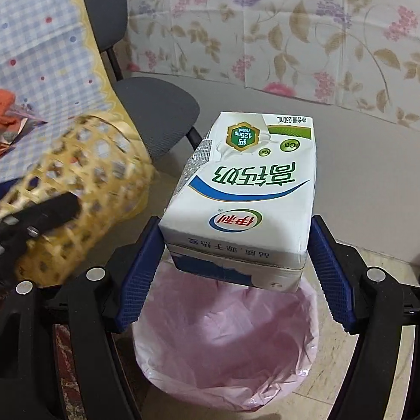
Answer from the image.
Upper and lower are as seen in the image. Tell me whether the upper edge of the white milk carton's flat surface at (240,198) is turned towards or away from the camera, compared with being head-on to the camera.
away from the camera
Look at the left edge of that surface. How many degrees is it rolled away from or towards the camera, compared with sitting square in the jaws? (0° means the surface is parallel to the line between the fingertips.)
away from the camera by 7°
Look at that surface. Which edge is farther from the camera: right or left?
the left edge
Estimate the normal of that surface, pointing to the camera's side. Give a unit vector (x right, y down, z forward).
x=-0.17, y=-0.72, z=-0.68
